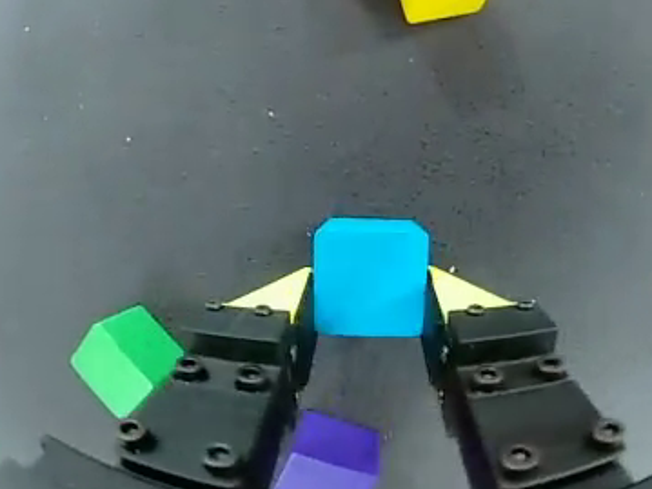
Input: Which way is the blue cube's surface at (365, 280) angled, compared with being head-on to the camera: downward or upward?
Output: Down
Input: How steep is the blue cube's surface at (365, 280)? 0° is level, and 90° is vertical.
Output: 2 degrees
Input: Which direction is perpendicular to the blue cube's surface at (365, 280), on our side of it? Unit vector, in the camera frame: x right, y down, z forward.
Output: (-0.10, 0.17, -0.98)
